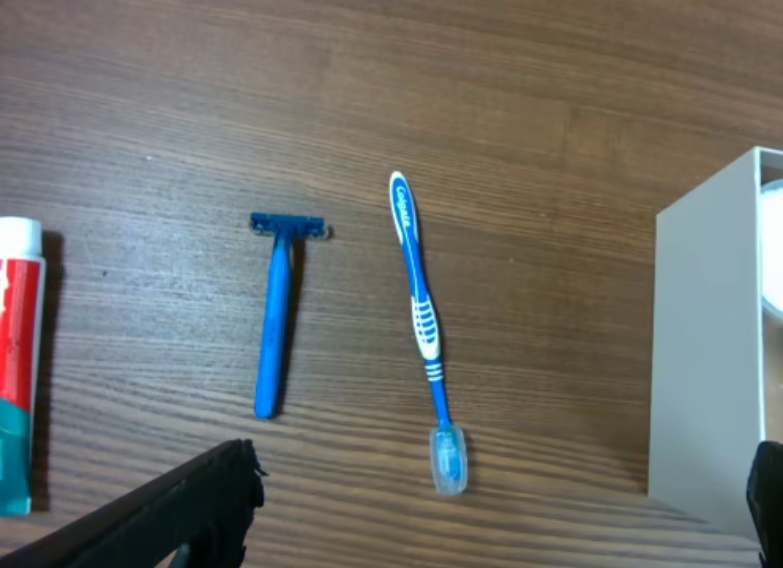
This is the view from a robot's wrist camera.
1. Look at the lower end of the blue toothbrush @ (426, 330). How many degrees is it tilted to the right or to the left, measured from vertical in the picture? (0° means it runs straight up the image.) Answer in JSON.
{"direction": "right", "degrees": 11}
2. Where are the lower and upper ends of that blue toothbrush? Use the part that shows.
(458, 493) and (396, 172)
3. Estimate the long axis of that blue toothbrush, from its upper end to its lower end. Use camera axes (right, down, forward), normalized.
(0.17, 0.96, -0.21)
